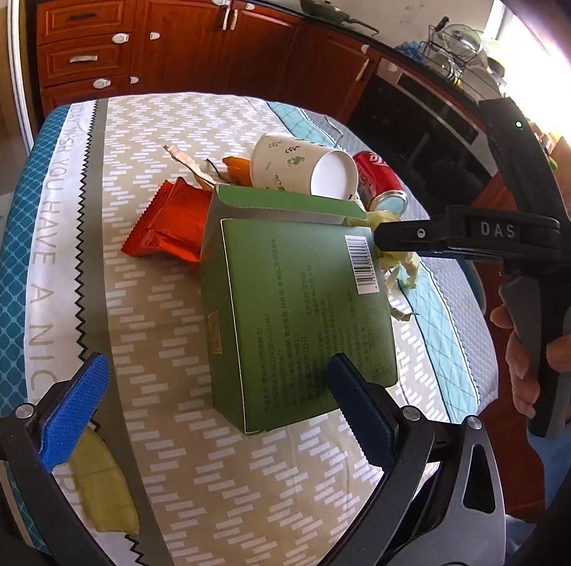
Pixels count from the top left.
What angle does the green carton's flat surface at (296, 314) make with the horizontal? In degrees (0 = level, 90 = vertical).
15°
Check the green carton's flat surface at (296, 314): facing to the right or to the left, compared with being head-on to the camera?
Right
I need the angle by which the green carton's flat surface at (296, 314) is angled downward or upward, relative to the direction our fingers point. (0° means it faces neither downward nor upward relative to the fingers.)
31° up
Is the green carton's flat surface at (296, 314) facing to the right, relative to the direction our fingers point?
Yes
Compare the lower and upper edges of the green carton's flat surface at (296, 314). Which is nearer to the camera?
Lower
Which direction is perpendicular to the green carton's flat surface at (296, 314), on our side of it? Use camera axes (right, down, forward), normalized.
(0.45, -0.27, -0.85)
